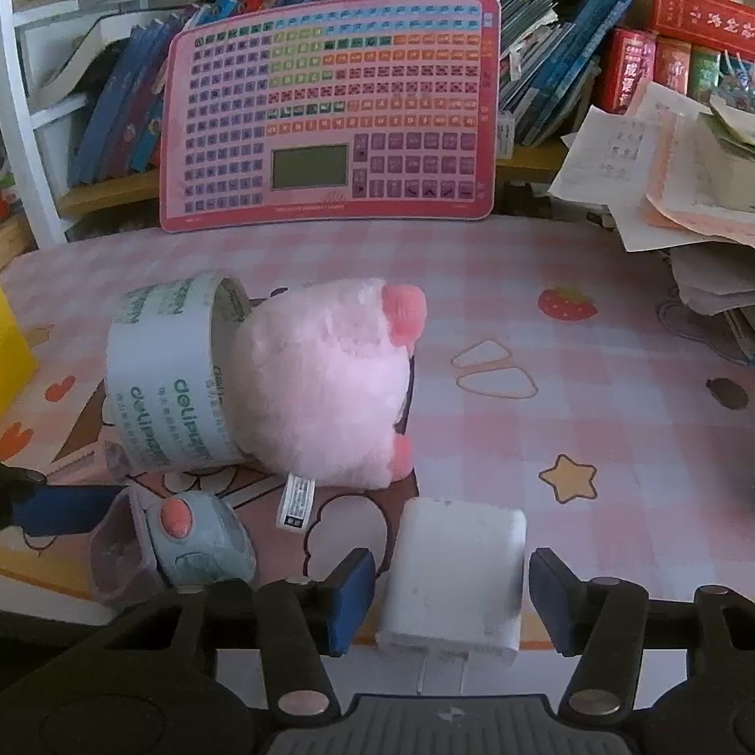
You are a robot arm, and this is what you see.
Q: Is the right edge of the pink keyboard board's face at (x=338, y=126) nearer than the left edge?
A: Yep
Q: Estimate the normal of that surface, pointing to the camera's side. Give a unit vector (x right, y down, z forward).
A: x=-0.19, y=0.29, z=-0.94
